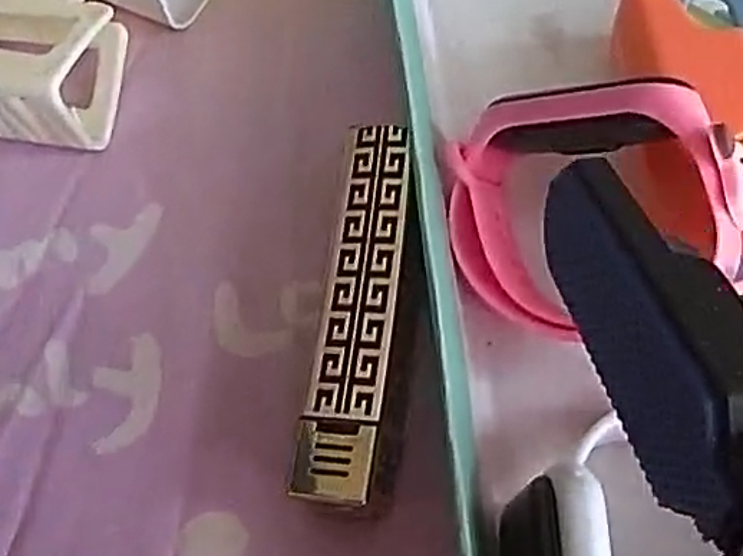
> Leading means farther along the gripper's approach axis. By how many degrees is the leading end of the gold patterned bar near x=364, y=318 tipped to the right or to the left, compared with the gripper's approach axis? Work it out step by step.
Ends: upper x=384, y=122; lower x=339, y=511
Axis, lower to upper (right, down, forward): [0.09, -0.94, 0.32]
Fingers: [-0.12, -0.61, 0.78]
Result: 11 degrees right
